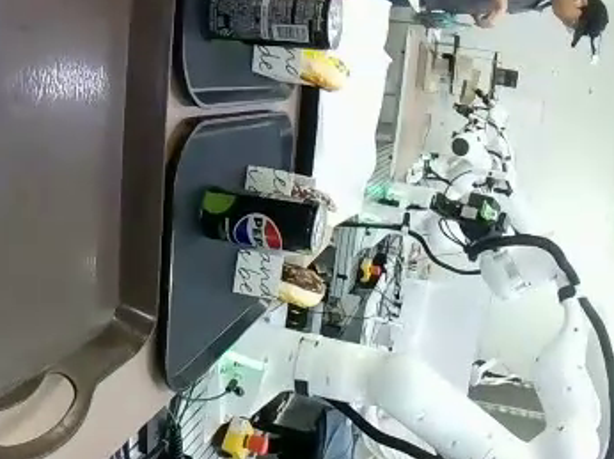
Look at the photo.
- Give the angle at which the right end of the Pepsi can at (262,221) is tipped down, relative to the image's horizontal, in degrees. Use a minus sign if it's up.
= 10
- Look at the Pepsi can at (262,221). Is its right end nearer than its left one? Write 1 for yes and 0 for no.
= 1
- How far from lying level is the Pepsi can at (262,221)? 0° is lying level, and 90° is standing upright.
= 81°
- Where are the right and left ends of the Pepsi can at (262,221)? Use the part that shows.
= (324,233) and (200,211)
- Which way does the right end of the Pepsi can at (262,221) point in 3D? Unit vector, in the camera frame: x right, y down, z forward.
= [0.91, 0.16, -0.38]
